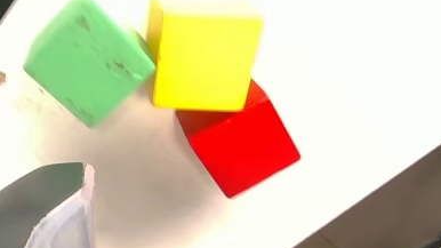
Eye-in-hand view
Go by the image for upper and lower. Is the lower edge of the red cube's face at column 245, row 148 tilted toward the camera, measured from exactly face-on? nope
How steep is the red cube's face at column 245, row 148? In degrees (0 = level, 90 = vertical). 4°
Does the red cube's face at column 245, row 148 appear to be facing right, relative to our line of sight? yep
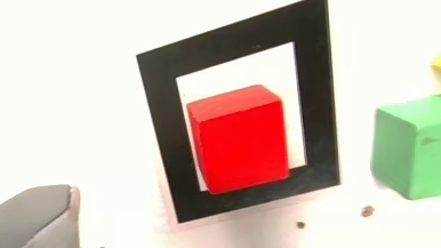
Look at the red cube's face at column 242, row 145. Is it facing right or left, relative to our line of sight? right
